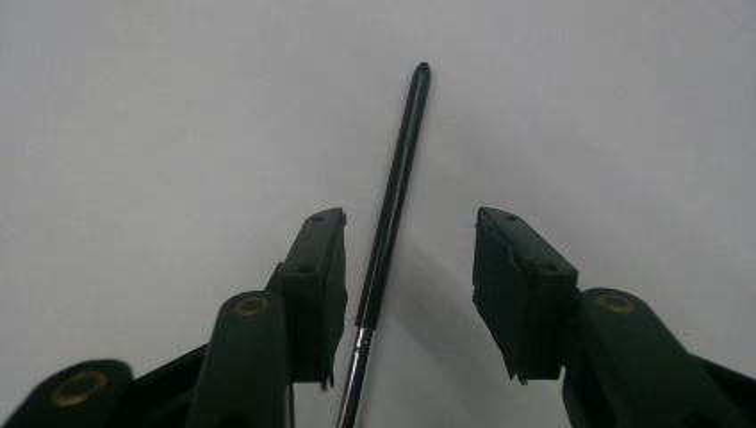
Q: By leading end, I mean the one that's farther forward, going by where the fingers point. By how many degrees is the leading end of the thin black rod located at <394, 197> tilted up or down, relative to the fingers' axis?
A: Up by 61 degrees.
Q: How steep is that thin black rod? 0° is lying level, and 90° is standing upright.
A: 2 degrees.
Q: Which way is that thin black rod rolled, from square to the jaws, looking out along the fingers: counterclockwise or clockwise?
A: Clockwise.
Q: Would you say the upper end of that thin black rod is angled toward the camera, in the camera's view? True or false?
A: False.
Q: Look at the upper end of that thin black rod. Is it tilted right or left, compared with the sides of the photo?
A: Right.
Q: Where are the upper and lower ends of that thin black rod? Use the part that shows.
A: <425, 63> and <364, 327>
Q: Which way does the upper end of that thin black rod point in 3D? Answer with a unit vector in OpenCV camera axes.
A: (0.23, -0.96, 0.19)
